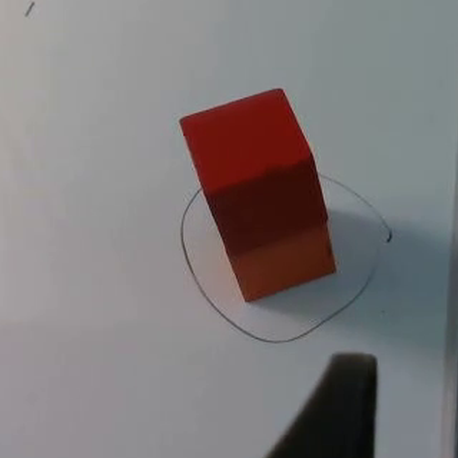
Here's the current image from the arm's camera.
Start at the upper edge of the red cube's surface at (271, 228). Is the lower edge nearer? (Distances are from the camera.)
no
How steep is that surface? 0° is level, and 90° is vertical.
86 deg
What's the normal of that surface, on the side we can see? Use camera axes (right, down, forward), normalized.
[0.19, 0.78, -0.60]
